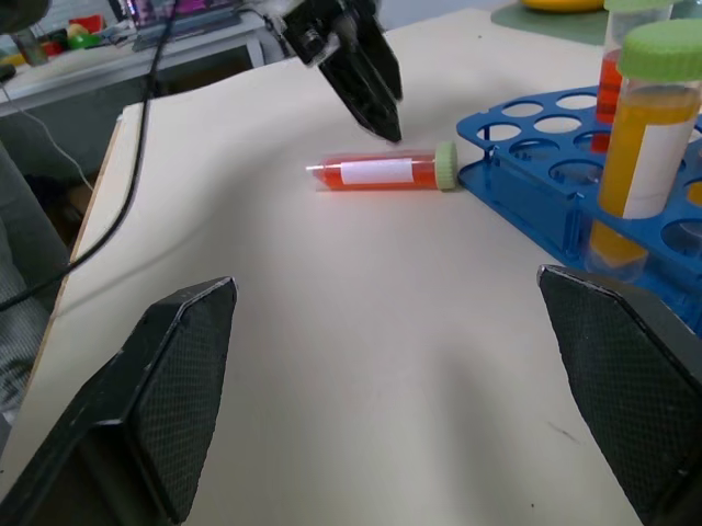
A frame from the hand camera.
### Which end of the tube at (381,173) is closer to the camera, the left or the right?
right

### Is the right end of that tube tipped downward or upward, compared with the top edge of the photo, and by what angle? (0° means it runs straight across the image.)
up by 2°

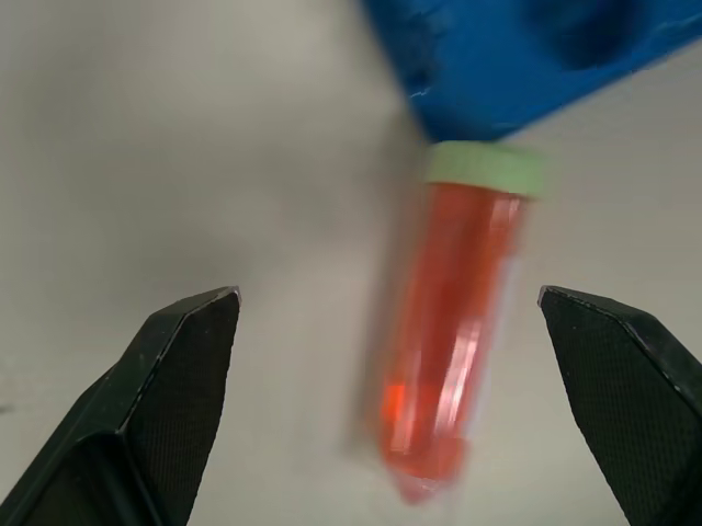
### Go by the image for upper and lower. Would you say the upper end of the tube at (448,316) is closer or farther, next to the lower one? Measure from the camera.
closer

